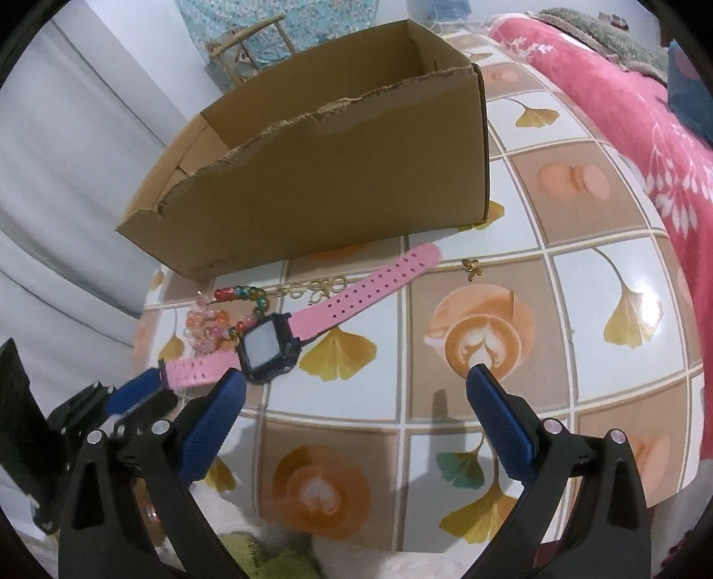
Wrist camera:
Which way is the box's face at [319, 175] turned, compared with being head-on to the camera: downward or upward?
Down.

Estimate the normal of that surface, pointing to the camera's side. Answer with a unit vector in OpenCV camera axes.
(0.00, 0.90, -0.44)

